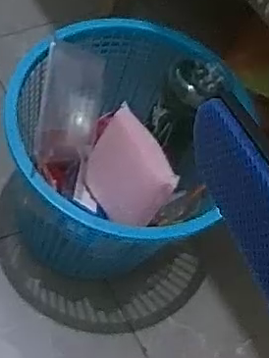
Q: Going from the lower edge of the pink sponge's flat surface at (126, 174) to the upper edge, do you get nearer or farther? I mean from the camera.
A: Nearer.
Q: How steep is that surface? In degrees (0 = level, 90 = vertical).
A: 76 deg.
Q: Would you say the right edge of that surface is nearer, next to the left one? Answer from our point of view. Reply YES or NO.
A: YES
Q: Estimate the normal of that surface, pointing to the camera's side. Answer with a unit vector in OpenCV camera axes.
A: [-0.78, 0.15, -0.61]
